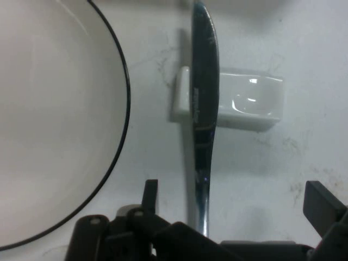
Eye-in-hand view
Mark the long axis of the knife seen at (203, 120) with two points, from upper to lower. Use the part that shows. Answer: (206, 1) and (201, 236)
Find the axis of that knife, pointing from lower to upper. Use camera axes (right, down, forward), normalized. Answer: x=0.01, y=-0.99, z=-0.11
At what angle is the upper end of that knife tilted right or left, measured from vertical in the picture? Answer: 1 deg right
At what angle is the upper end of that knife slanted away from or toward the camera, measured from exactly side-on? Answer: 5 deg toward
